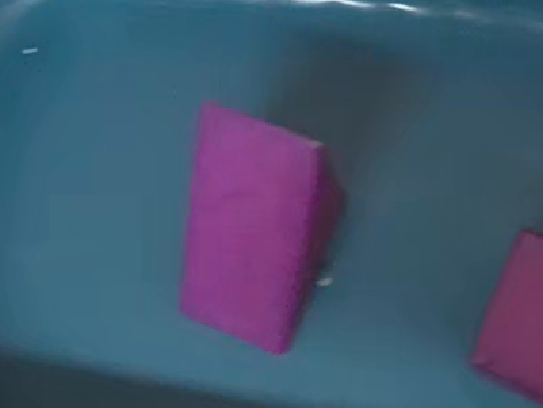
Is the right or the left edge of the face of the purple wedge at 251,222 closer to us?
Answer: Right
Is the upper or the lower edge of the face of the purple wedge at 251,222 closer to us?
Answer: Upper
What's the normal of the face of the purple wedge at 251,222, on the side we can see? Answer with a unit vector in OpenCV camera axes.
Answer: [-0.35, 0.43, -0.83]
